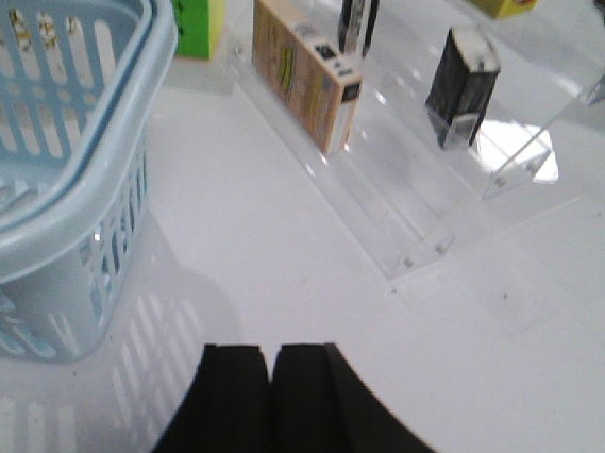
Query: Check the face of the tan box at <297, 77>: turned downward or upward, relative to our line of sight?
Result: Downward
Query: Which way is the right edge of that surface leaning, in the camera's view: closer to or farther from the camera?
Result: Closer to the camera
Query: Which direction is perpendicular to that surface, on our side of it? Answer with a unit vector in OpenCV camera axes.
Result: x=-0.86, y=0.33, z=-0.39
